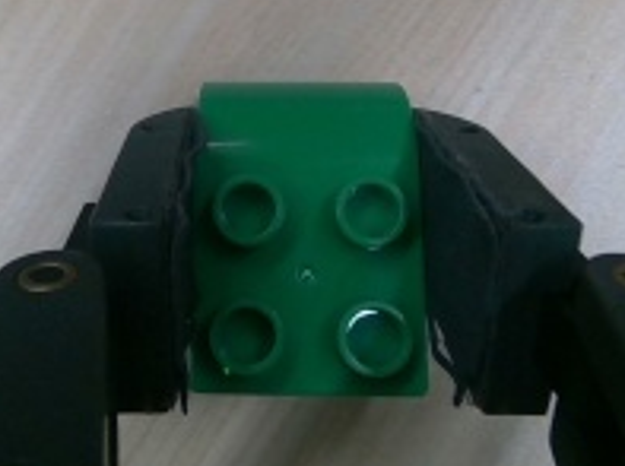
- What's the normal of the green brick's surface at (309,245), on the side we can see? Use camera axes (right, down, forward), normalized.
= [0.07, -0.12, -0.99]
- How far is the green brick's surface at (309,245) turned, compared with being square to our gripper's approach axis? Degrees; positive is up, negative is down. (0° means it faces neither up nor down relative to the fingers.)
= 33
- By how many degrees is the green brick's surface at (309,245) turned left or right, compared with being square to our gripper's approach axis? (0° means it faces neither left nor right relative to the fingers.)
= 2 degrees left
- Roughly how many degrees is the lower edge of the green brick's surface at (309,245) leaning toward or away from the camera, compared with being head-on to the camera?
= 6 degrees toward
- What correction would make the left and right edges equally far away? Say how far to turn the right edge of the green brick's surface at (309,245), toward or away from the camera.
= Turn it 4 degrees toward the camera
